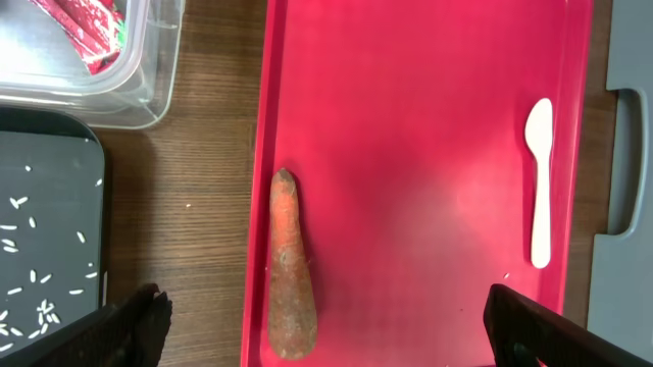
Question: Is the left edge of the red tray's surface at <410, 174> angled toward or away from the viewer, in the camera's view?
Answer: Toward the viewer

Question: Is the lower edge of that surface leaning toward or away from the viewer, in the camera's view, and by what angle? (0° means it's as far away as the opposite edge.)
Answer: 1° away from the viewer

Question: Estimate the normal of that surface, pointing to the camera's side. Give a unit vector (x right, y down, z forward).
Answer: (0.30, 0.04, -0.95)

